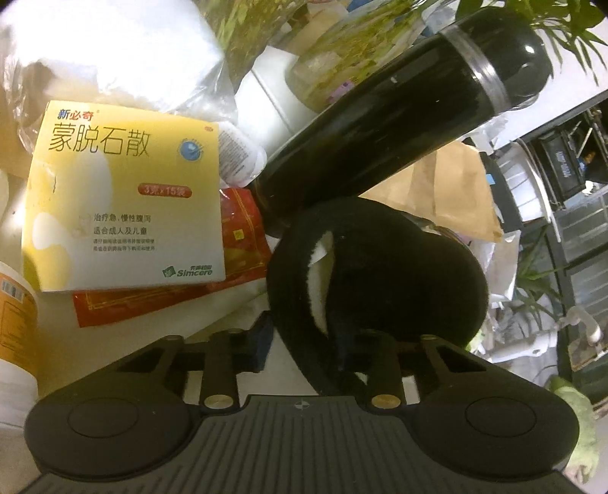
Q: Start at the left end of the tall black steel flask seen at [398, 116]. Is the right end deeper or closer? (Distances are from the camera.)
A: Closer.
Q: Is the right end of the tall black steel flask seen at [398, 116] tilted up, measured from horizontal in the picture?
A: Yes.
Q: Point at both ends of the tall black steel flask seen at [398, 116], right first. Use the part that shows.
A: [541, 41] and [256, 209]
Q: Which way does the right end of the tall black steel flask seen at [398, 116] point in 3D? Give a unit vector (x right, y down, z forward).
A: (0.70, -0.35, -0.62)
